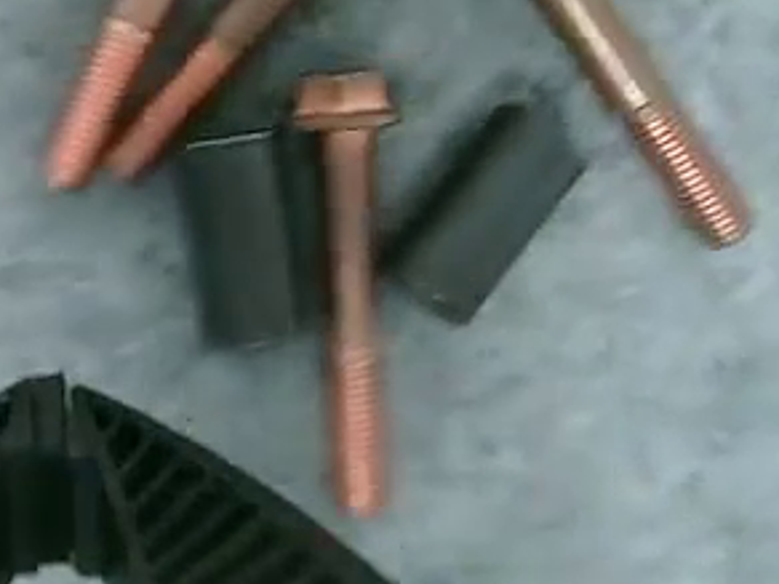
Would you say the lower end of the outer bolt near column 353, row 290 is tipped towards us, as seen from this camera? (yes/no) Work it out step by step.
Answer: Ends: lower column 360, row 513; upper column 346, row 74
Axis, upper to lower (right, down, forward): [0.02, 0.98, 0.22]
Result: no
